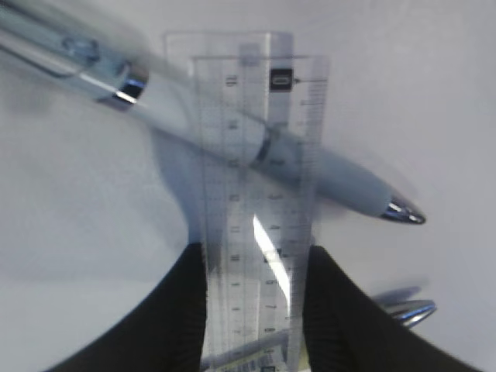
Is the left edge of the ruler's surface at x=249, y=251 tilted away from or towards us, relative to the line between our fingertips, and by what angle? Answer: 0°.
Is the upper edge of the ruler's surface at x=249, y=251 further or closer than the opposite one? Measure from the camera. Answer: Closer.
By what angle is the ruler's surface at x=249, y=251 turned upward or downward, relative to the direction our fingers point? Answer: Downward by 12°.
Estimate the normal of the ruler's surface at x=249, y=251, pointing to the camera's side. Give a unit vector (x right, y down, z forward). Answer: (-0.02, 0.57, -0.82)
